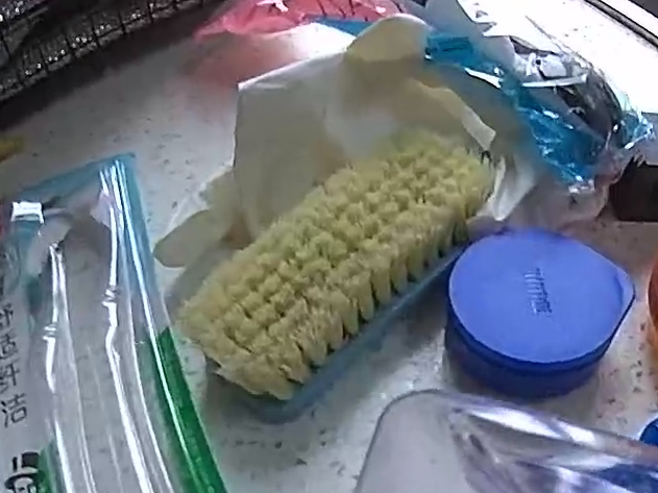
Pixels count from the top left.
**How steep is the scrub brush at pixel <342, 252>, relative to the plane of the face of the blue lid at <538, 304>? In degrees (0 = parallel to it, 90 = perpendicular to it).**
2 degrees

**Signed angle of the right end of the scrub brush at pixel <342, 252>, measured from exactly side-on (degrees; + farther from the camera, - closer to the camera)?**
24

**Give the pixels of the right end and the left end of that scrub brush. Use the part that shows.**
<475, 144> and <218, 371>

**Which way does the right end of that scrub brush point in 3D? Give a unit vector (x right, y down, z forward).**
[0.69, -0.62, 0.38]

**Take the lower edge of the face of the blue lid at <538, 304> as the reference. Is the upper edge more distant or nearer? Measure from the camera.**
more distant

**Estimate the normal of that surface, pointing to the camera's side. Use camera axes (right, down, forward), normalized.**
[-0.13, -0.66, -0.74]

